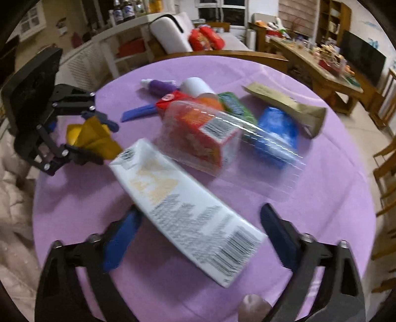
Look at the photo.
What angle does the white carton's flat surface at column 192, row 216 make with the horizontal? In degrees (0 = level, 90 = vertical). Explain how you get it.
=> Normal (right, down, forward): (-0.04, -0.52, -0.85)
Up: (-0.11, -0.53, -0.84)
Result: 4 degrees.
